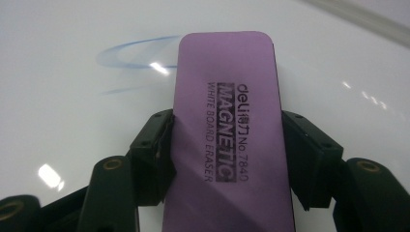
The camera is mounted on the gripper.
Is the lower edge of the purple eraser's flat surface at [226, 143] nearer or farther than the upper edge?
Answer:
nearer
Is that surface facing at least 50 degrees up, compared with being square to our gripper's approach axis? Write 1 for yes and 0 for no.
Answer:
0
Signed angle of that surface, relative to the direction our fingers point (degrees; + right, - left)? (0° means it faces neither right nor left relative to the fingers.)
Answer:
-6
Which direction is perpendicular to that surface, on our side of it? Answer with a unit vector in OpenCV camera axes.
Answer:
(-0.08, -0.33, -0.94)
